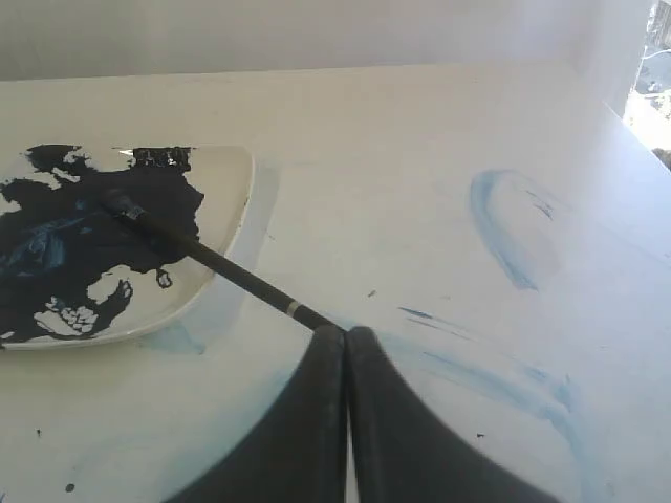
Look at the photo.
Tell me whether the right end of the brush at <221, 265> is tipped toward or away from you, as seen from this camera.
toward
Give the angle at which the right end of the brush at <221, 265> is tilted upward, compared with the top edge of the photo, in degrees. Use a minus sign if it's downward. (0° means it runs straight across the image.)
-30
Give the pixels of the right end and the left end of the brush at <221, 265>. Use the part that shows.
<330, 330> and <102, 196>
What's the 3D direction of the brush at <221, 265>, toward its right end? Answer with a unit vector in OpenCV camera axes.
x=0.79, y=0.39, z=-0.47
